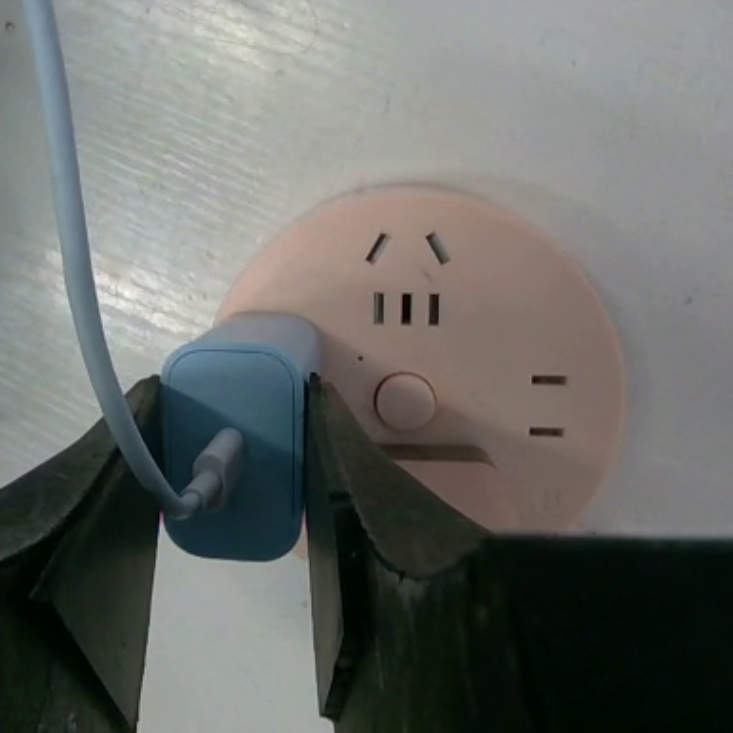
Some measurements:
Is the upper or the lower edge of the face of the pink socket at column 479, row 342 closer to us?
The upper edge

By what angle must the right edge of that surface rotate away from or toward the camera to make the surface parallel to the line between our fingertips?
Turn it away from the camera by 7°

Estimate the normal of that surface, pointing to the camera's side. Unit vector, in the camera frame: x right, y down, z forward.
x=0.01, y=0.23, z=-0.97

